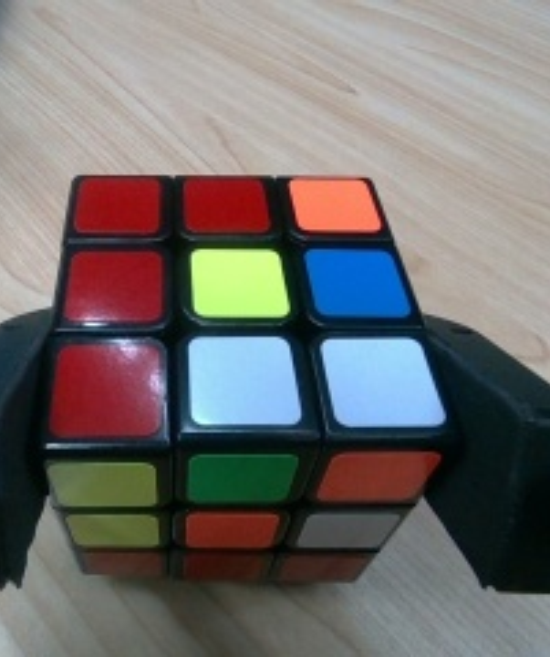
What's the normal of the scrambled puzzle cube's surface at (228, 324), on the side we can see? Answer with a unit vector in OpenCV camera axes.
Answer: (0.12, -0.63, -0.76)
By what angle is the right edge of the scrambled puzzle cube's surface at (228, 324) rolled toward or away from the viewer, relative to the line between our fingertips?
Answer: Toward by 1°
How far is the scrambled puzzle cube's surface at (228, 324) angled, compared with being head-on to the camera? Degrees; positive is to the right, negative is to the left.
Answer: 5
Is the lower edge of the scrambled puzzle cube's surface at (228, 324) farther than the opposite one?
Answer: No
